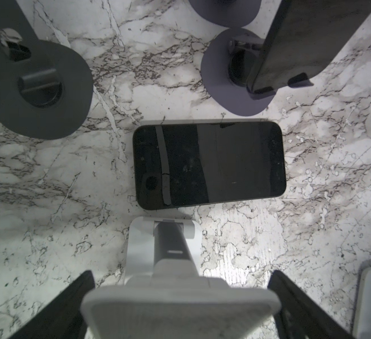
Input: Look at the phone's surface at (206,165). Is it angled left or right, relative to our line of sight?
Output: Right
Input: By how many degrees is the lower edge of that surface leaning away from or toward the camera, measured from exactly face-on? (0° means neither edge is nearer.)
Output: Toward the camera by 5°
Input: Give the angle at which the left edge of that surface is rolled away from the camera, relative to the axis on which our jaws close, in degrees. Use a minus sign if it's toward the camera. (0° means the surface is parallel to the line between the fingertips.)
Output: -8
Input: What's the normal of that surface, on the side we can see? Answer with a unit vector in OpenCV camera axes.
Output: x=0.17, y=-0.06, z=-0.98
